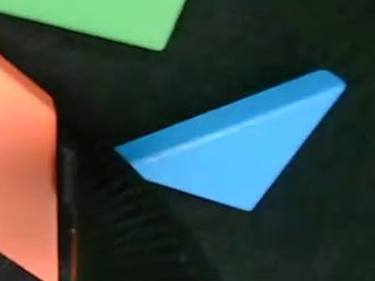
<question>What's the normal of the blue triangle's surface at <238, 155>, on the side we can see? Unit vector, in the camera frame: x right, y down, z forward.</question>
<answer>(0.31, 0.57, -0.76)</answer>
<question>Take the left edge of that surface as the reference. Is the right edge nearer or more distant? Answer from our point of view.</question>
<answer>more distant</answer>
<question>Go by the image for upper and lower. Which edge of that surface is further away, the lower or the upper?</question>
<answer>lower</answer>
